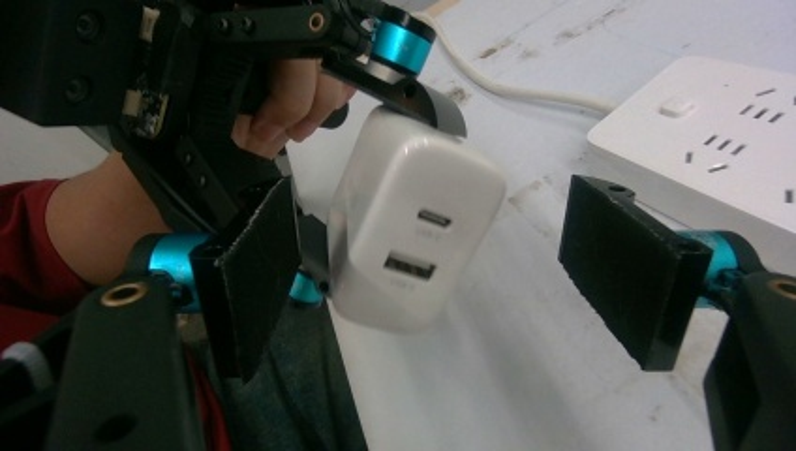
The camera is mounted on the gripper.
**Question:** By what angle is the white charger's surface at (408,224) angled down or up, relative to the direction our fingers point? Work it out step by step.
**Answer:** Normal (right, down, forward): x=0.02, y=0.42, z=-0.91
Fingers: x=-0.01, y=-0.31, z=0.95
Result: 7° down.

